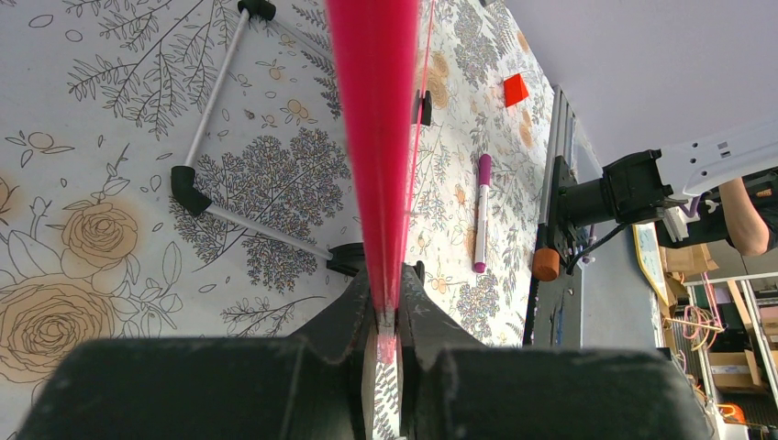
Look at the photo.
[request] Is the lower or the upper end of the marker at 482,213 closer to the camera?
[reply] lower
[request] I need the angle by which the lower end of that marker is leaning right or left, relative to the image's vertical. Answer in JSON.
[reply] {"direction": "left", "degrees": 3}
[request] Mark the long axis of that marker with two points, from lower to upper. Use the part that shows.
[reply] 479,272 and 485,154
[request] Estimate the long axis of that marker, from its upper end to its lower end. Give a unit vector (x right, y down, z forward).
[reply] (-0.16, 0.85, -0.50)
